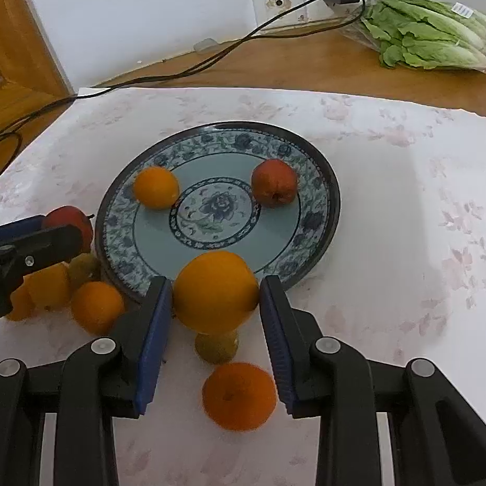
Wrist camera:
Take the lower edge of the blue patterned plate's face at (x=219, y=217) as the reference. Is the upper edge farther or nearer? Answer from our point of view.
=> farther
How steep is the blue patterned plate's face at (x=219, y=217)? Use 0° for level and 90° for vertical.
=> 1 degree
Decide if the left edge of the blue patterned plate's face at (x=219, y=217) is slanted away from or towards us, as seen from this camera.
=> away from us
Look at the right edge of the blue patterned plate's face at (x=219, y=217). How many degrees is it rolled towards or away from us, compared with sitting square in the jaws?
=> towards us by 12 degrees
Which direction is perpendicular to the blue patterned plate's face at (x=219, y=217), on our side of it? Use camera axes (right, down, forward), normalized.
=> (-0.14, -0.56, -0.82)
